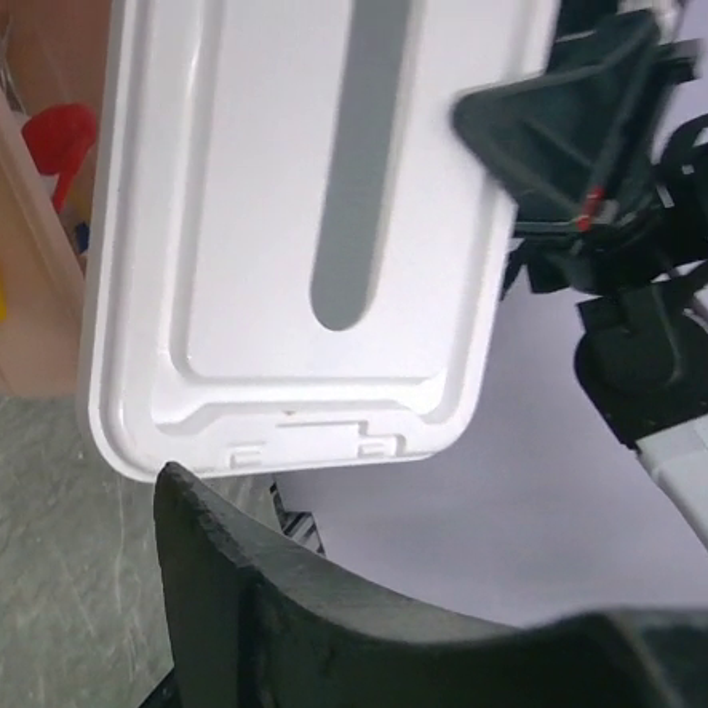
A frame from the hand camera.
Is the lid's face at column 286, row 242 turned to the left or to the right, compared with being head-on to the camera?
right
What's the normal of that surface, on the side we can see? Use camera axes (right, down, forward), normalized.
x=0.75, y=0.19, z=-0.64
